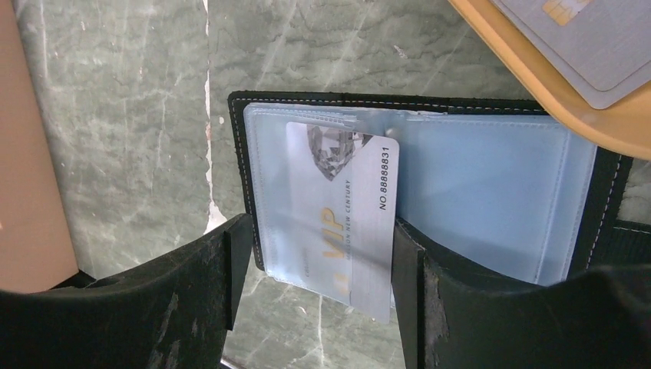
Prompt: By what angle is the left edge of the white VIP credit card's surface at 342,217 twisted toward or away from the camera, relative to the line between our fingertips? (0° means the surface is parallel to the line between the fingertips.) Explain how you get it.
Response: Normal (right, down, forward): (-0.52, 0.34, -0.78)
Line between the fingertips: (1.00, 0.00, -0.02)
Result: away from the camera by 30°

